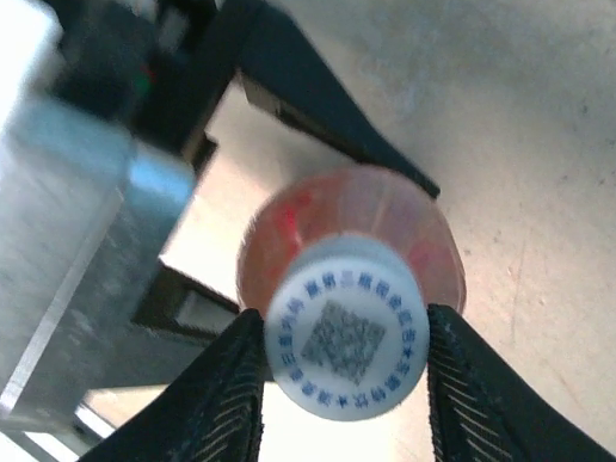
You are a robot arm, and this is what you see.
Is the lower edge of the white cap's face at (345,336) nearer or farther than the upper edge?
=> farther
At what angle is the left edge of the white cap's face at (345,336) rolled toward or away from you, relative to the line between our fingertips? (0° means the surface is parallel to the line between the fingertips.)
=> 0 degrees
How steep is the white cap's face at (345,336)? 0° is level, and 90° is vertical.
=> 6 degrees
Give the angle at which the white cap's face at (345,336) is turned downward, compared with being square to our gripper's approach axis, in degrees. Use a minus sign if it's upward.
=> -23
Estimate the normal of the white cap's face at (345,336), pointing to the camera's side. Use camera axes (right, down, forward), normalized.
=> (-0.10, 0.21, -0.97)
